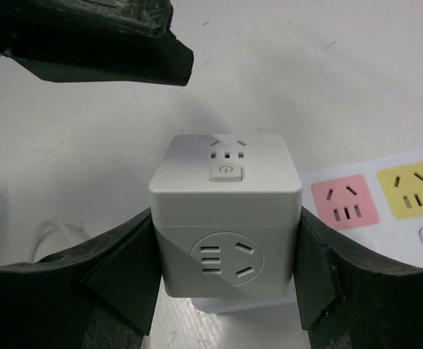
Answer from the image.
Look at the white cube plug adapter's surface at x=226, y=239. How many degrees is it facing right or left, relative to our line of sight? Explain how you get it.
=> Normal (right, down, forward): [-0.09, 0.42, -0.90]
Result: 3° left
